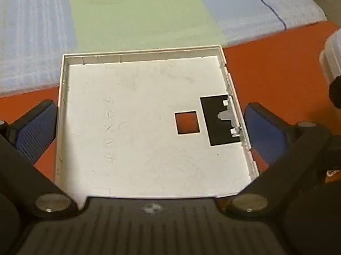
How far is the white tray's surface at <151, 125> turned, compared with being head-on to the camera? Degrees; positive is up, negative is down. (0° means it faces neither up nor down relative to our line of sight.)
26
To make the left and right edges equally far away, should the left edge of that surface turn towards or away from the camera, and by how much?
0 degrees
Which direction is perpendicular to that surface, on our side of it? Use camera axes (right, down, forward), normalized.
[0.04, -0.44, -0.90]
